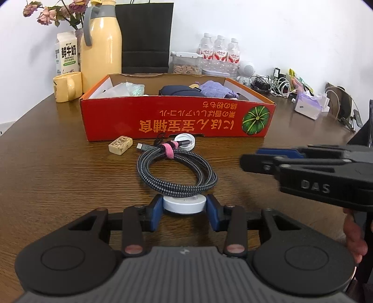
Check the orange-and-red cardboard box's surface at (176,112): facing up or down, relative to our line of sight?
Down.
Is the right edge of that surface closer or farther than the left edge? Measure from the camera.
Farther.
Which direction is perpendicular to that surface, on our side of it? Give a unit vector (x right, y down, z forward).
x=0.22, y=0.61, z=-0.76
